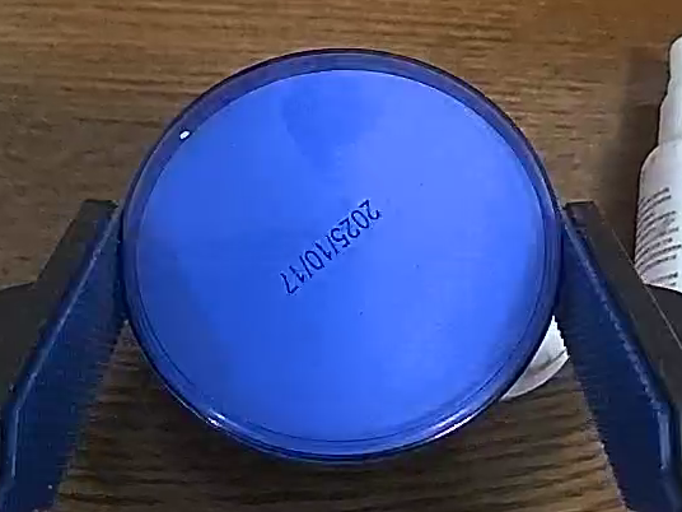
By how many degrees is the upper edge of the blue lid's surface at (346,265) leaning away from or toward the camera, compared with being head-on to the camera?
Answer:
Away by 15 degrees.
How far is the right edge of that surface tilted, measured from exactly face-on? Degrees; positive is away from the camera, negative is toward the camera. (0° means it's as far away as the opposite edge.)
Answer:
1
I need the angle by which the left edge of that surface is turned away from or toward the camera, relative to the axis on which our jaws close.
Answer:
0 degrees.
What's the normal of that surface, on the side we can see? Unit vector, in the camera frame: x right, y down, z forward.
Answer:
x=0.02, y=-0.27, z=-0.96
